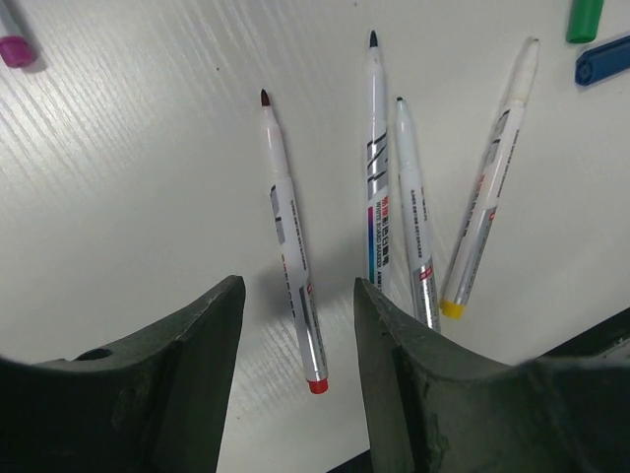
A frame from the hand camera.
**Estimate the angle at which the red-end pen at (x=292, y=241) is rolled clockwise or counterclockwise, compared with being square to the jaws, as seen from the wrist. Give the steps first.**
Ends: upper (x=264, y=88); lower (x=319, y=394)
Axis, lower to upper (right, down, forward): x=-0.16, y=-0.97, z=-0.19
Fingers: x=0.01, y=-0.76, z=0.65
Result: 11 deg counterclockwise

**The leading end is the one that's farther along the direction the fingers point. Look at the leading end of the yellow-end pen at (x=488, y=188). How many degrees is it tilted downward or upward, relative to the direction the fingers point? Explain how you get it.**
Ends: upper (x=536, y=38); lower (x=447, y=317)
Axis, lower to upper (right, down, forward): x=0.26, y=-0.96, z=-0.13
Fingers: x=0.01, y=-0.76, z=0.65
Result: 48 deg upward

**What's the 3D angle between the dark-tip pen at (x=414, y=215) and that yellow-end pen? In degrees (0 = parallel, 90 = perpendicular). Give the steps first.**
Ends: lower (x=428, y=332); upper (x=400, y=97)
Axis, upper to lower (right, down, forward): x=0.16, y=0.97, z=0.16
Other ends: upper (x=536, y=38); lower (x=447, y=317)
Other axis, lower to upper: x=0.26, y=-0.96, z=-0.13
Result: 24 deg

